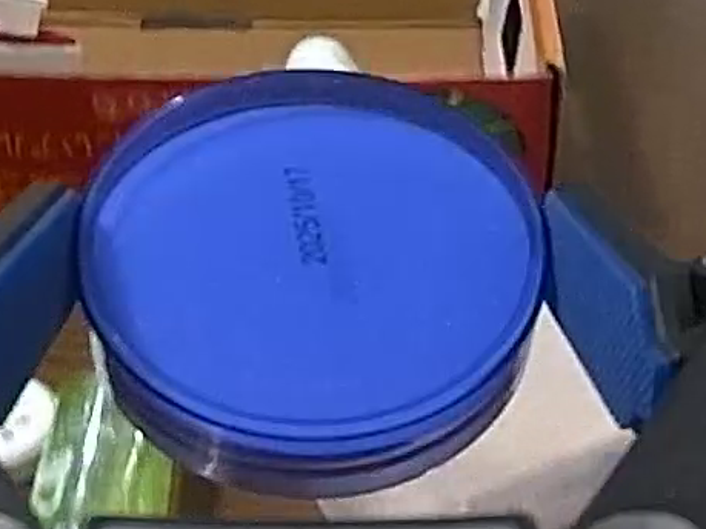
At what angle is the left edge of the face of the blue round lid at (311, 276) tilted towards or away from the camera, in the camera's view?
towards the camera by 3°
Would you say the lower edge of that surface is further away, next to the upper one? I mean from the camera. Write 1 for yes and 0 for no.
0
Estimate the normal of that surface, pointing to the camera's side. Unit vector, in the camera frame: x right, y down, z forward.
x=0.07, y=-0.59, z=-0.80
